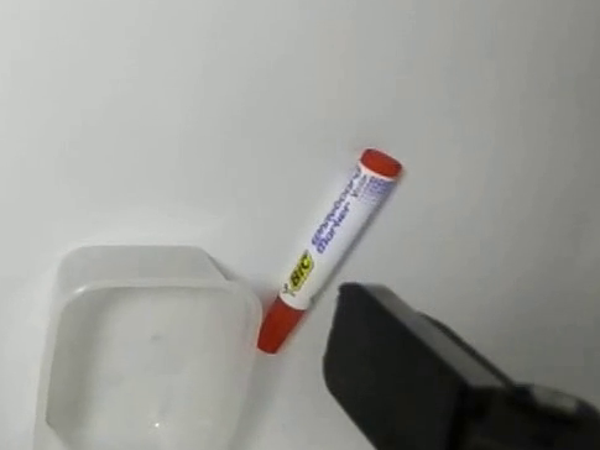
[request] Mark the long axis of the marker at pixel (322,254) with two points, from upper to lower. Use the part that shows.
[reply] (388,154) and (260,349)
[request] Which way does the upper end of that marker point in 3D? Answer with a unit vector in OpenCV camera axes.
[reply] (0.47, -0.80, -0.37)
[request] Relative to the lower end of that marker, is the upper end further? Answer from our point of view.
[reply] No
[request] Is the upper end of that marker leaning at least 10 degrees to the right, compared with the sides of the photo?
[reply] Yes
